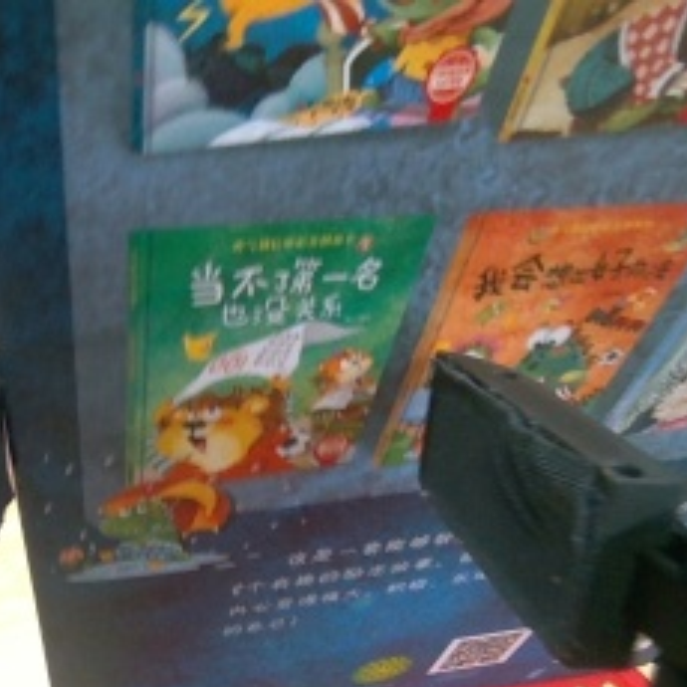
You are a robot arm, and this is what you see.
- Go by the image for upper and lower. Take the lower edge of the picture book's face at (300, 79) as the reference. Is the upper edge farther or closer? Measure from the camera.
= closer
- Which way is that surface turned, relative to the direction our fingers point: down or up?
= down
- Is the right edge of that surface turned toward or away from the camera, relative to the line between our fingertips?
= away
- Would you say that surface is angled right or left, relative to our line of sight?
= right
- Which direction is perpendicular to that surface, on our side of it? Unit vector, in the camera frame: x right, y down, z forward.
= x=0.36, y=0.59, z=-0.72
